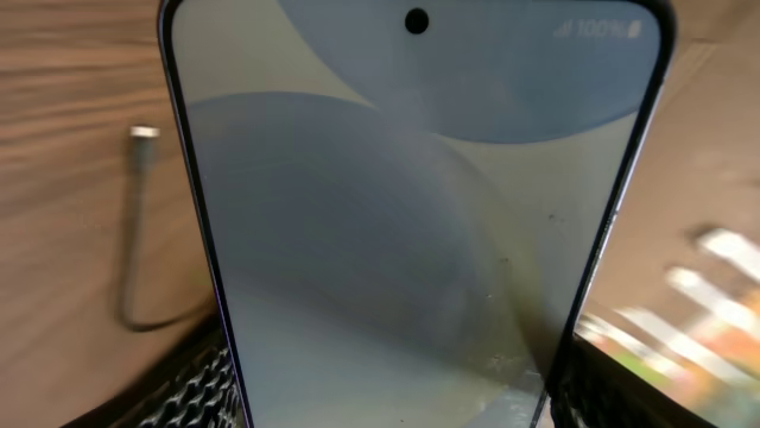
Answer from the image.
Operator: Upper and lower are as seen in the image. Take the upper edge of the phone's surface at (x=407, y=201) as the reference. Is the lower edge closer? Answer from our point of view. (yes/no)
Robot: no
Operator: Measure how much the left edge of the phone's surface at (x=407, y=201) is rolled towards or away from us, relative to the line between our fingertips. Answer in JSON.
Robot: {"direction": "away", "degrees": 3}
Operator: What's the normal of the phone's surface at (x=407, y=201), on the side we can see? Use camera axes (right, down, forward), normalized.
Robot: [-0.06, 0.42, -0.90]
